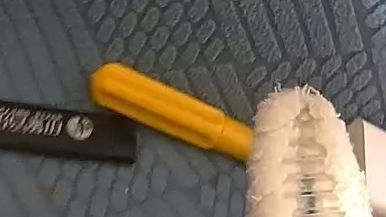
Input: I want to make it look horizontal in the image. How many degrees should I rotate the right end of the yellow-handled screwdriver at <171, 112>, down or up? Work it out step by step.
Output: Ends: right <253, 147>; left <90, 76>
Result: turn it up by 24°
